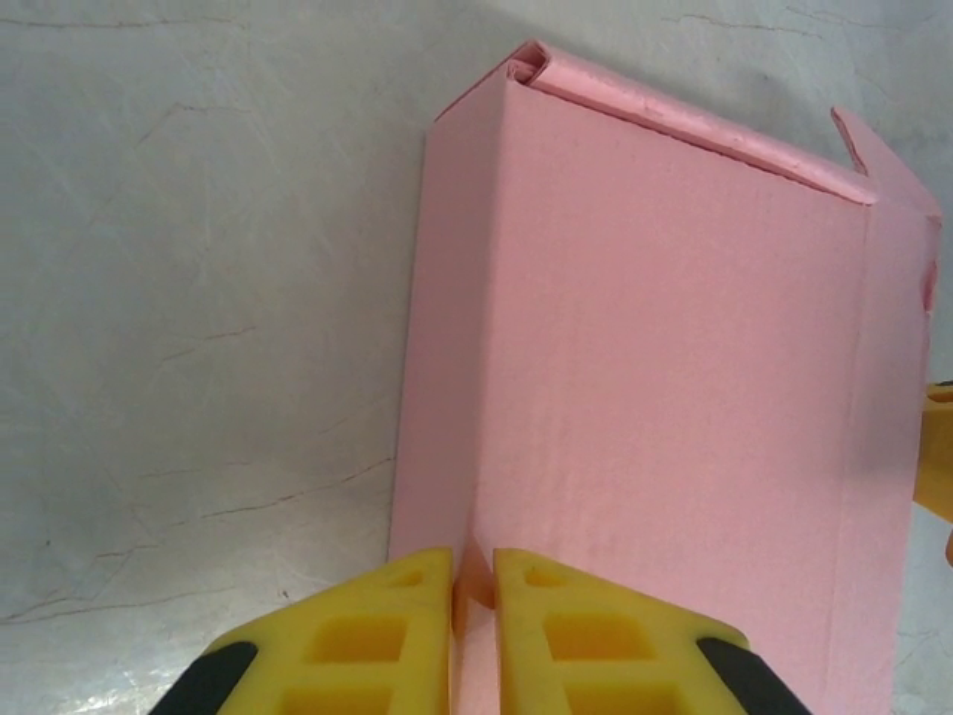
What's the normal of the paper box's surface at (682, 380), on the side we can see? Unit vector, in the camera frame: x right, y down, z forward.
(0.47, 0.04, -0.88)
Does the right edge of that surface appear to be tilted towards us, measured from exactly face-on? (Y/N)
N
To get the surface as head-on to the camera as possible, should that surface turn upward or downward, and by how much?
turn it 6 deg up
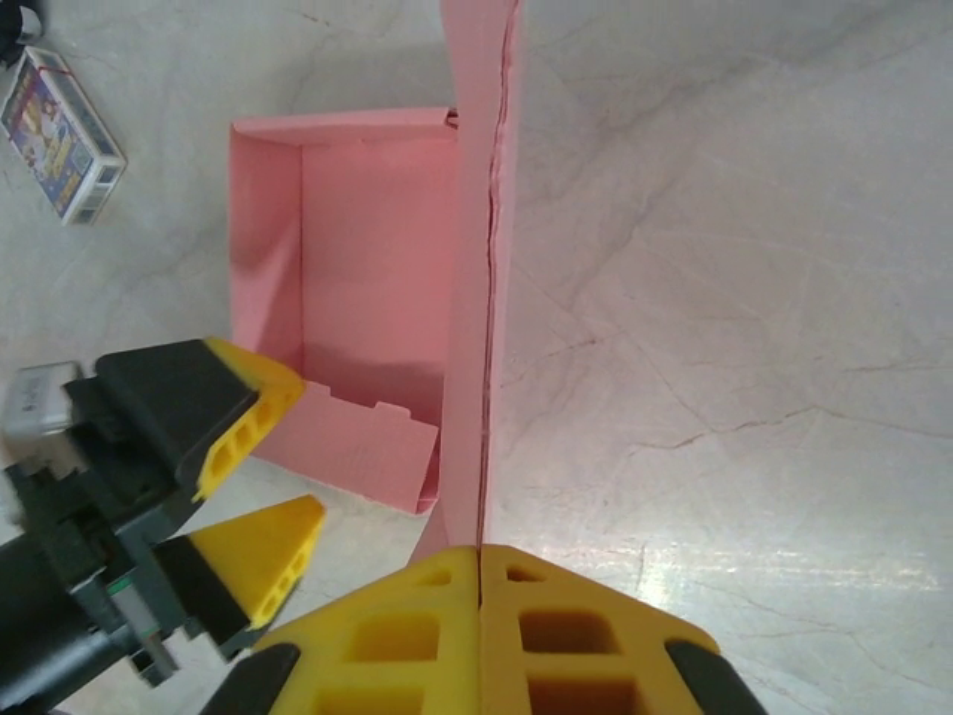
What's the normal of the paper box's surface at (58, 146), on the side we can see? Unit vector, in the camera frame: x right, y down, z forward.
(-0.44, 0.18, -0.88)
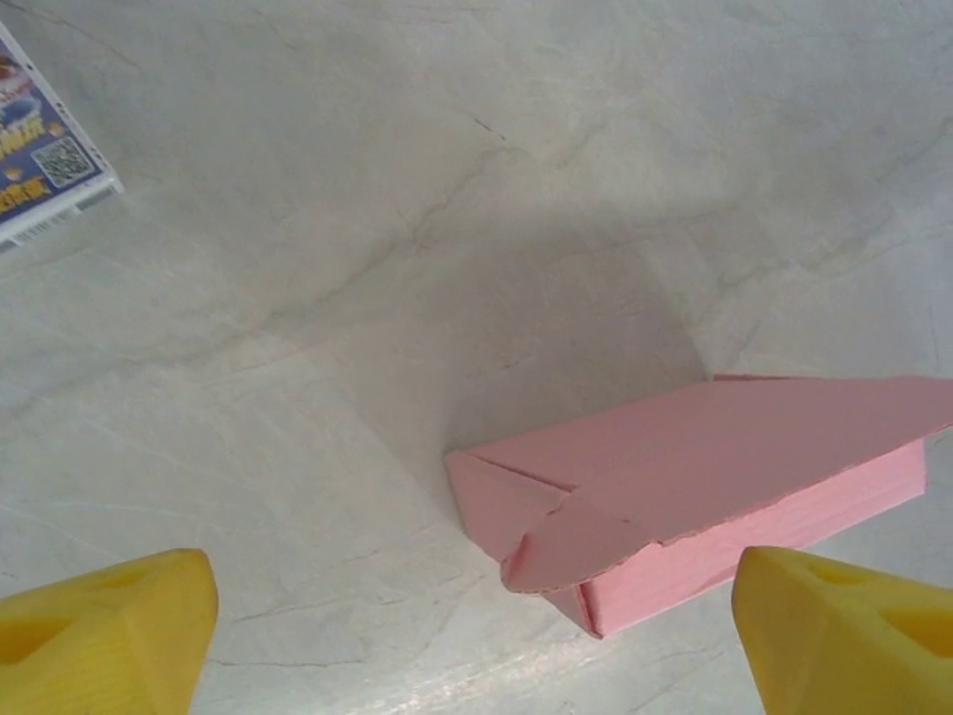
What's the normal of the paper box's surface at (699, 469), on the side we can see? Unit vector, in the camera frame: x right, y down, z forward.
(-0.20, -0.98, -0.08)
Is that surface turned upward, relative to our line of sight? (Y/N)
Y
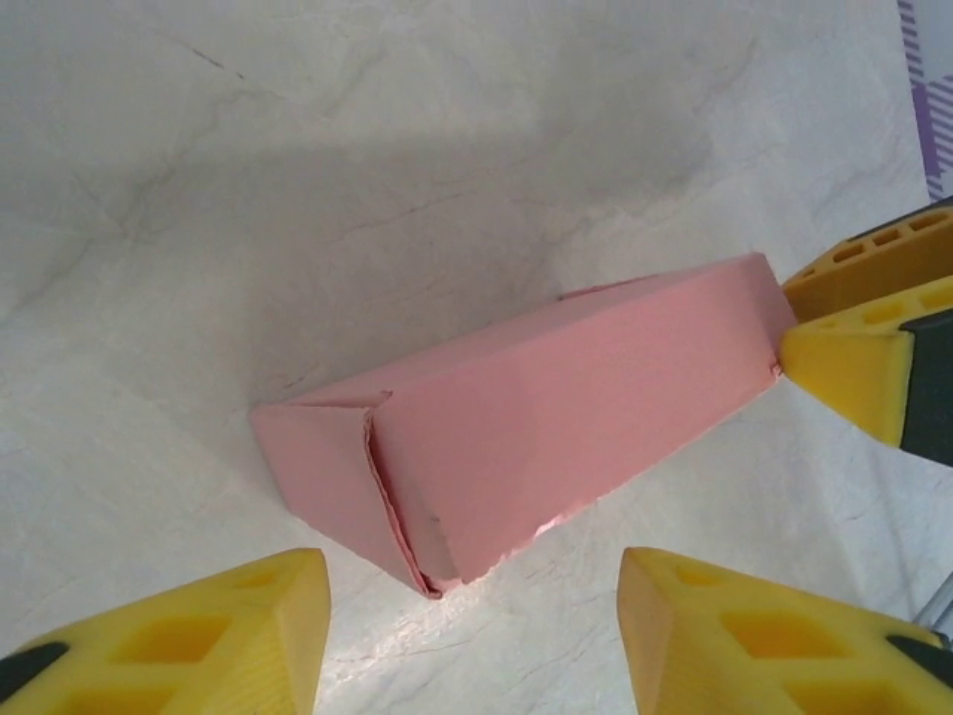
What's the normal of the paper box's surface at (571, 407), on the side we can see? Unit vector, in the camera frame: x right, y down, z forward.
(0.53, -0.14, -0.84)
